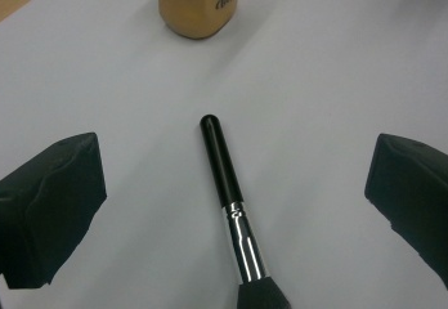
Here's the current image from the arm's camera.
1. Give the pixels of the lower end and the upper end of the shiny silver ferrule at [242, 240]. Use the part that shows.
[253, 280] and [232, 203]
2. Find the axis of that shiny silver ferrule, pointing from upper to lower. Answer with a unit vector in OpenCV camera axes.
(0.24, 0.86, -0.45)
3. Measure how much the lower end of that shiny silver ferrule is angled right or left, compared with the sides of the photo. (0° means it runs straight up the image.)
15 deg right.
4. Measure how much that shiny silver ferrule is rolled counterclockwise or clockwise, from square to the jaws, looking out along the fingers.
19 deg counterclockwise.
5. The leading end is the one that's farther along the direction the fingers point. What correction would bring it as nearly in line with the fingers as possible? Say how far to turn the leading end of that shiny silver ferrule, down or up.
Turn it 44 deg down.
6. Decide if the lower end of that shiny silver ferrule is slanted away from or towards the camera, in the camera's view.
Towards.
